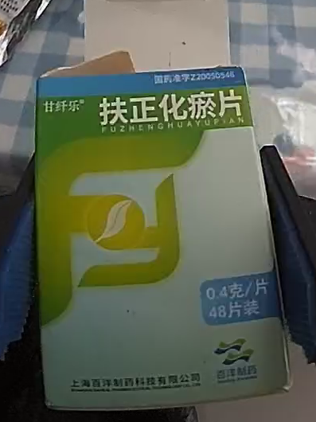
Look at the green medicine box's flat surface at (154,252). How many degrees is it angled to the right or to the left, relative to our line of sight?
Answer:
2° to the left
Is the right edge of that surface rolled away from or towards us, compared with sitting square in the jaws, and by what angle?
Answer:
1° towards us
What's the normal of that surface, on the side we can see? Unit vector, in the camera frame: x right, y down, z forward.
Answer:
(-0.02, -0.21, -0.98)
